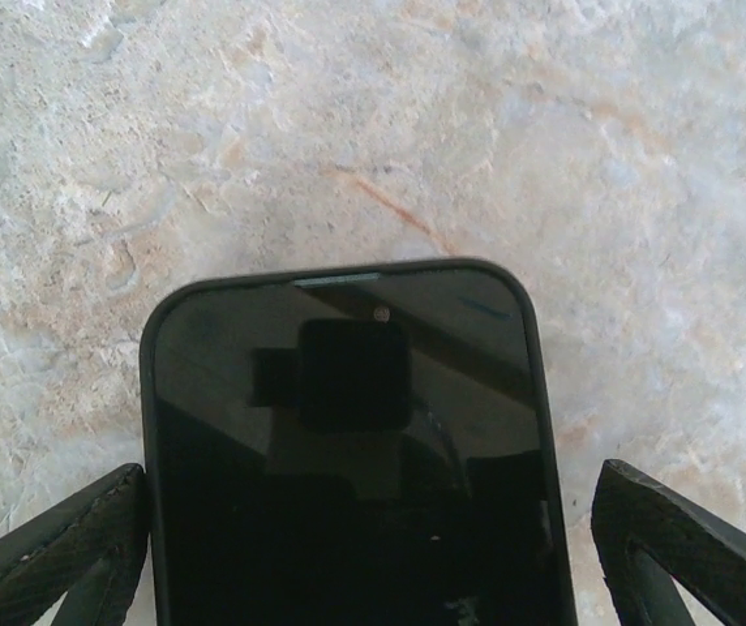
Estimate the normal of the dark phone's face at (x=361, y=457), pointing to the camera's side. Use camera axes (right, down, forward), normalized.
(0.09, -0.11, -0.99)
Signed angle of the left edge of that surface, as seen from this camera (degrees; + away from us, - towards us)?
-4
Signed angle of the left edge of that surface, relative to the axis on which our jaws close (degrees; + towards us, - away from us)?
5
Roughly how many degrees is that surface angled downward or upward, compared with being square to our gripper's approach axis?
Upward by 33 degrees
